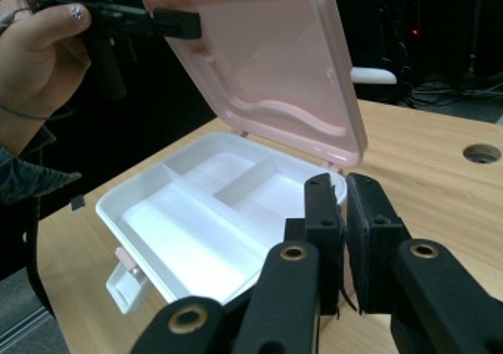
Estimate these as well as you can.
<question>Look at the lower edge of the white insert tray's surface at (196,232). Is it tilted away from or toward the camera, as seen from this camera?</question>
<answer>Toward the camera.</answer>
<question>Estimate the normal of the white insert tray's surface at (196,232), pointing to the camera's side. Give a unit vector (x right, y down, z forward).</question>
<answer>x=-0.31, y=-0.76, z=-0.56</answer>
